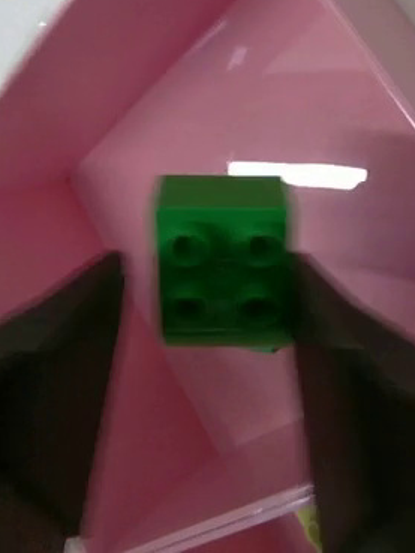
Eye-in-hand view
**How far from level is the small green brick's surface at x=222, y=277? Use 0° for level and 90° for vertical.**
28 deg.

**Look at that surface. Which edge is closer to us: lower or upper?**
Upper.

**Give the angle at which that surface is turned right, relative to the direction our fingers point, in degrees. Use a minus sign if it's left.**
-6

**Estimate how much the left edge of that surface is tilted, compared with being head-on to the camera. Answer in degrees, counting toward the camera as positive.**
-6

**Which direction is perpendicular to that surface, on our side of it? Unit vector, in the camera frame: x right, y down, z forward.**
[-0.12, 0.33, -0.94]

